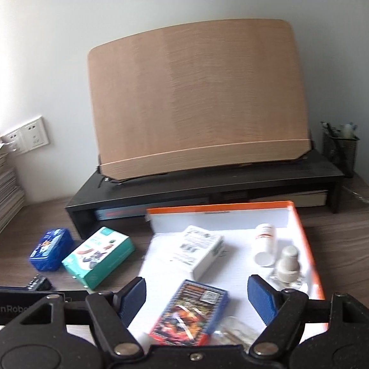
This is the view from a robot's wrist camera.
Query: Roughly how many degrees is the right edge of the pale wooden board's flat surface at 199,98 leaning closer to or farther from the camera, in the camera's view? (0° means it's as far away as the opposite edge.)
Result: 3° closer to the camera
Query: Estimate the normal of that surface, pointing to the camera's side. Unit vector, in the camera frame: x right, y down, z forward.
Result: (-0.12, 0.21, -0.97)
